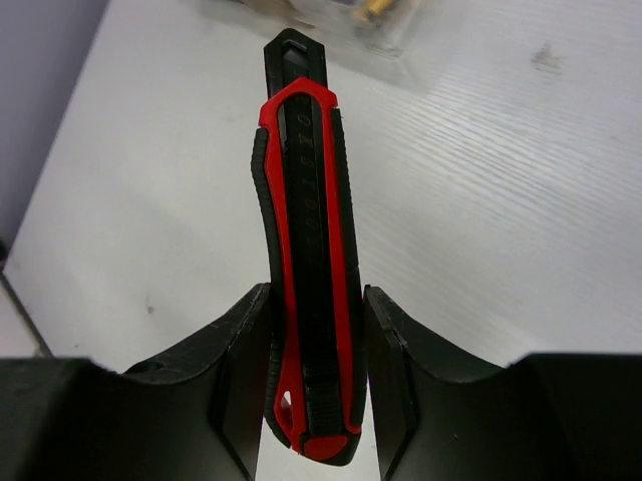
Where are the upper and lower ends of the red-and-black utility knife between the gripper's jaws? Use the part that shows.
(289, 29) and (326, 467)
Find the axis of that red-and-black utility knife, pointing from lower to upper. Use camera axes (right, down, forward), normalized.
(-0.08, -0.99, -0.07)
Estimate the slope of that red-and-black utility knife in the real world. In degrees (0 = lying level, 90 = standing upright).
12°.
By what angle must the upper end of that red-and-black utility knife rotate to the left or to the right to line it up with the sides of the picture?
Turn it 5° right.
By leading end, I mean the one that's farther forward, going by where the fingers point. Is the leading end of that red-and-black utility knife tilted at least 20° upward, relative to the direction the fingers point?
Yes.
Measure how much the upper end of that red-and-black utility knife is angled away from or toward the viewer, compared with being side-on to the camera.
6° toward.
